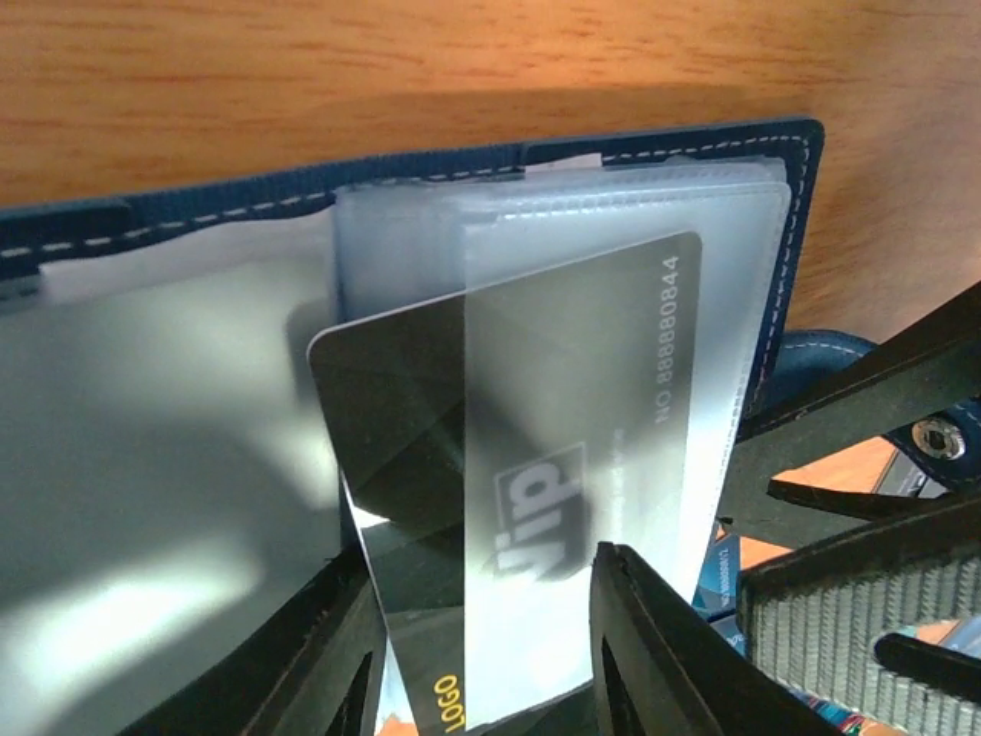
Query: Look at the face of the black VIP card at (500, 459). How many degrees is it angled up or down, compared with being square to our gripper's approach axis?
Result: 1° down
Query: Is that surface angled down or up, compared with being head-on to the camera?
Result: down
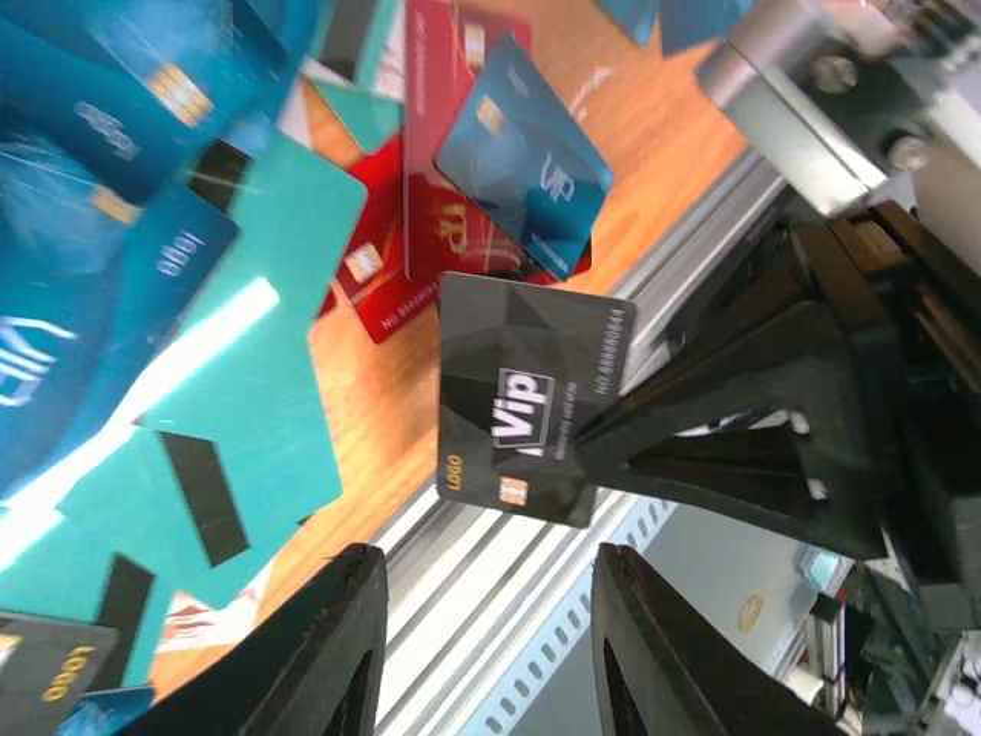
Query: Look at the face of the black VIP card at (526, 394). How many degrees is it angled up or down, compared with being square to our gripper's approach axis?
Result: 5° down
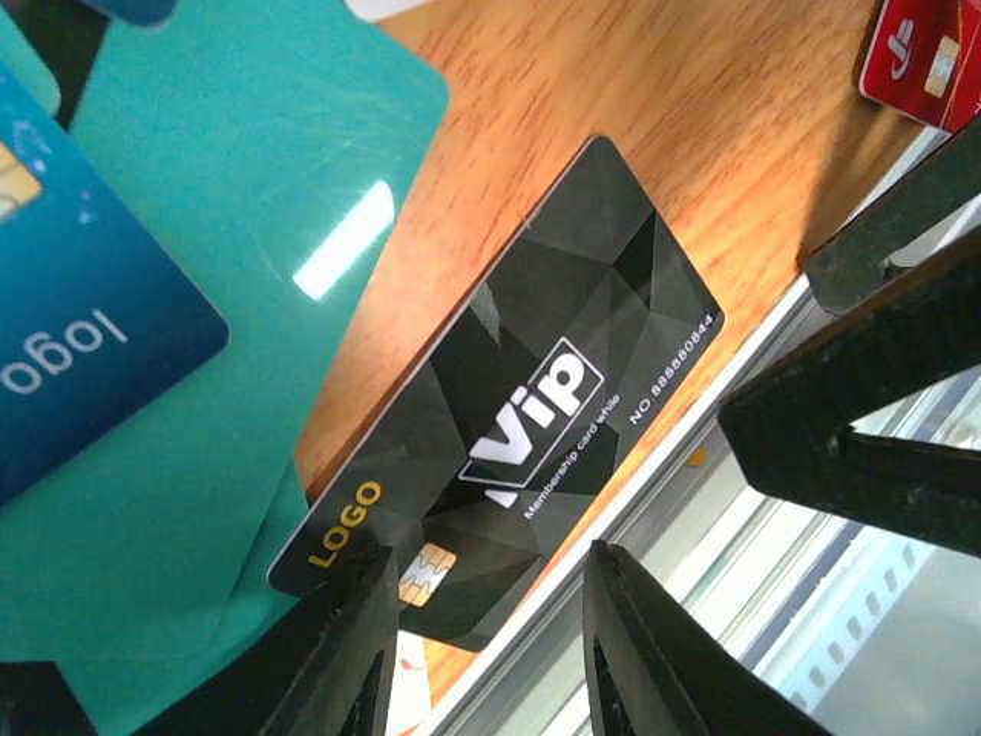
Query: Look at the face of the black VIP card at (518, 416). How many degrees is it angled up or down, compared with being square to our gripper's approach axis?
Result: 3° up
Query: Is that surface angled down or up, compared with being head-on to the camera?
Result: down
